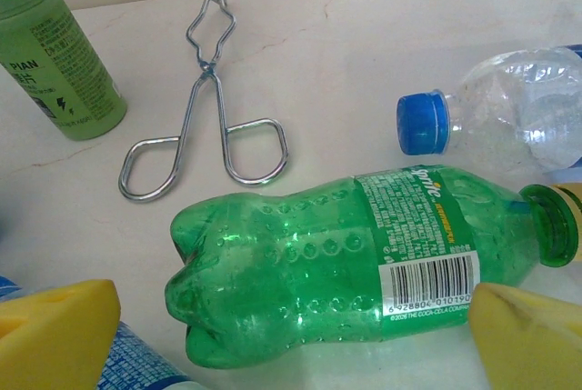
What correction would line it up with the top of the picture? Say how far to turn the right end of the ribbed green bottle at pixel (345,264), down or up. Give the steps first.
Ends: right (537,213); left (166,310)
Result: turn it down by 15 deg
